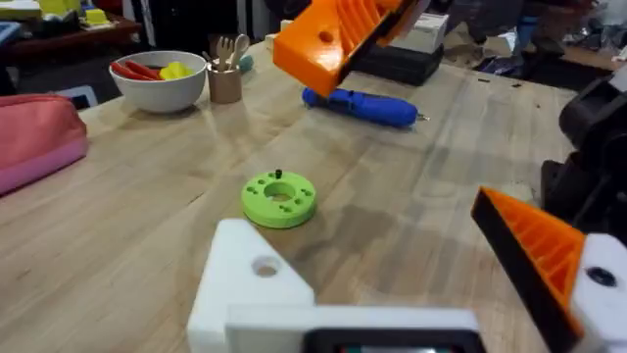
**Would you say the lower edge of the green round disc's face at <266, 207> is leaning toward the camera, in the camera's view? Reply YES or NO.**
YES

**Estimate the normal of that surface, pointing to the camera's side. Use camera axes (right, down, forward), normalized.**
(0.07, -0.80, -0.60)

